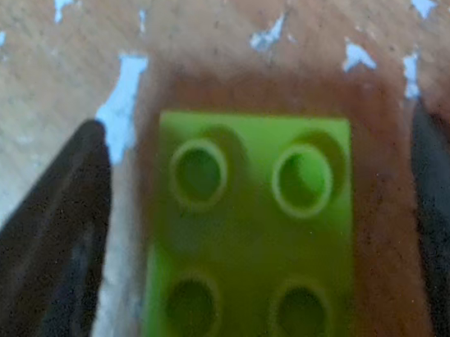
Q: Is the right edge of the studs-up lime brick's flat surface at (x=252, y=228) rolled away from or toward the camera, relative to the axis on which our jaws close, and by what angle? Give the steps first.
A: Normal (right, down, forward): [-0.11, 0.11, -0.99]
Line between the fingertips: [1.00, 0.02, -0.06]
Result: toward by 3 degrees
